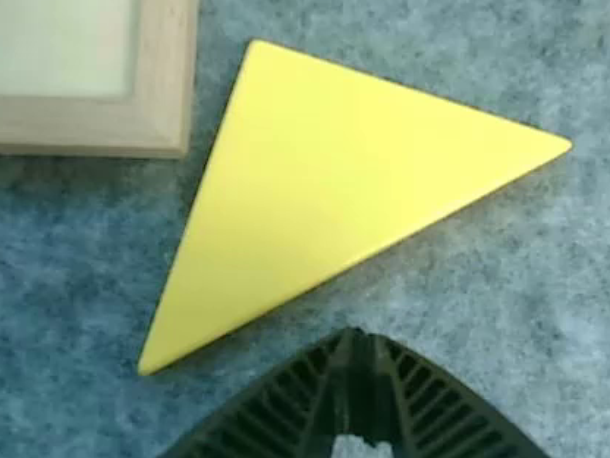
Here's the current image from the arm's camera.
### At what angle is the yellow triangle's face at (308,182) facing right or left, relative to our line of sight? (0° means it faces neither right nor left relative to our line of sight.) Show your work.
Normal (right, down, forward): [-0.07, -0.13, -0.99]
Result: left by 4 degrees

